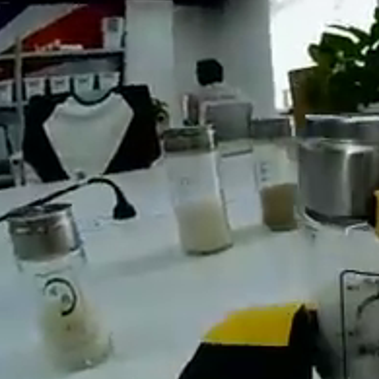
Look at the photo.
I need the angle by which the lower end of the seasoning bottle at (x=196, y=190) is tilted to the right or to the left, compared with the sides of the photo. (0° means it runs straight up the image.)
12° right
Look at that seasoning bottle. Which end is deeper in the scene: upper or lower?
Lower
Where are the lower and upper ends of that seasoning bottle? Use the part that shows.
(x=211, y=253) and (x=185, y=126)
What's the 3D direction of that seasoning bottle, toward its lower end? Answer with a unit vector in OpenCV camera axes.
[0.19, 0.97, 0.16]
